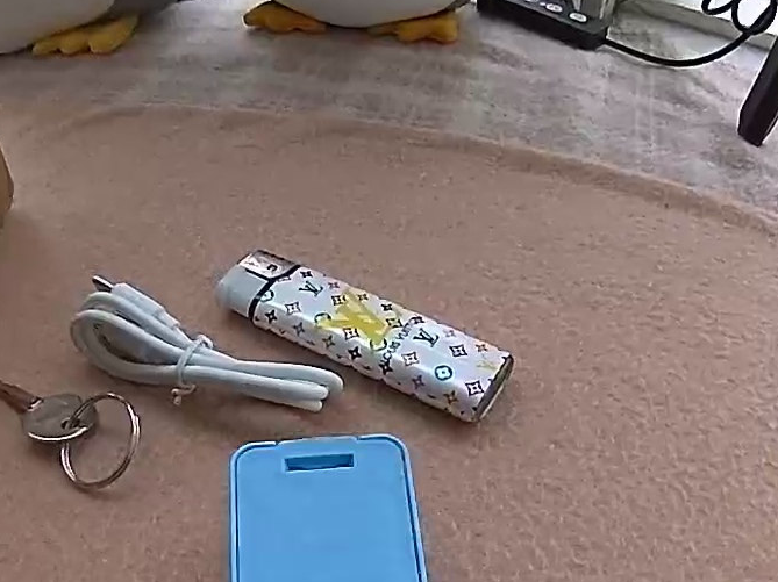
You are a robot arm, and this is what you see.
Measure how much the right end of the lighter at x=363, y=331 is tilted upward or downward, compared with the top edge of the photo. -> Downward by 25°.
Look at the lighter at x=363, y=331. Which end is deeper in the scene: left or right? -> The left end.
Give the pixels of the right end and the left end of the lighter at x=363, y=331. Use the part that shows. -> x=500, y=397 and x=224, y=269
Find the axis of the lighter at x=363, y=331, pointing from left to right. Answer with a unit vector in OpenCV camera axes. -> (0.85, 0.37, -0.36)
